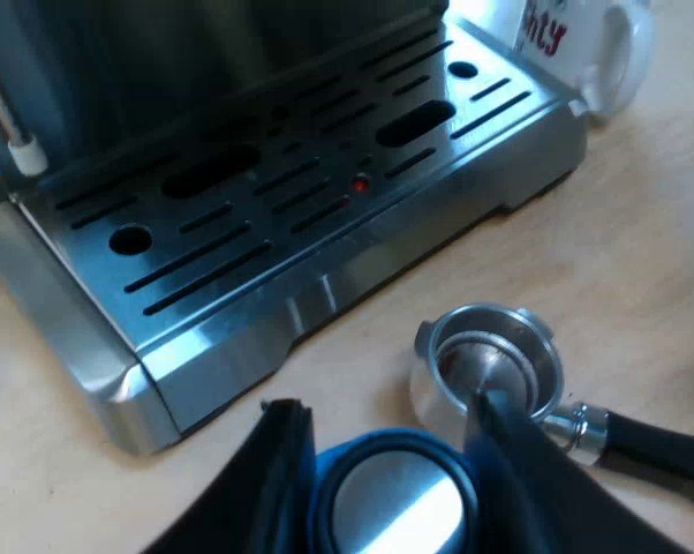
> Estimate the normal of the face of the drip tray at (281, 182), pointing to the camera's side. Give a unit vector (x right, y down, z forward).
[0.05, -0.62, -0.79]
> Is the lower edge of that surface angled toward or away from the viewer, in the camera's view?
toward the viewer
